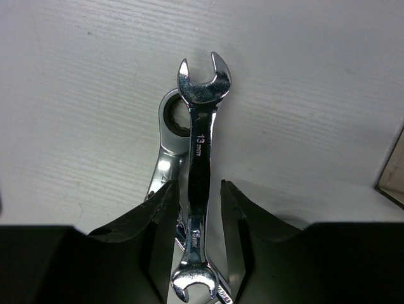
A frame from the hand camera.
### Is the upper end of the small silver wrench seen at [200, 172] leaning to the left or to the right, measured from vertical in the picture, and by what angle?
Right by 3 degrees

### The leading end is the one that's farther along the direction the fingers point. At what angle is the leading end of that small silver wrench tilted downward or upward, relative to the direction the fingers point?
Up by 54 degrees

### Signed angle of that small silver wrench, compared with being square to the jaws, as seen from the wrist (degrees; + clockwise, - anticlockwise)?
4

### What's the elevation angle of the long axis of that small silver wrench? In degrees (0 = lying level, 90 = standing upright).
3 degrees

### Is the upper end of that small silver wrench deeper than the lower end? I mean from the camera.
No

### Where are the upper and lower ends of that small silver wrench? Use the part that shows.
[206, 51] and [193, 302]

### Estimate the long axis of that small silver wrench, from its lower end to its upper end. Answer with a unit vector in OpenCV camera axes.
x=0.05, y=-0.97, z=-0.22

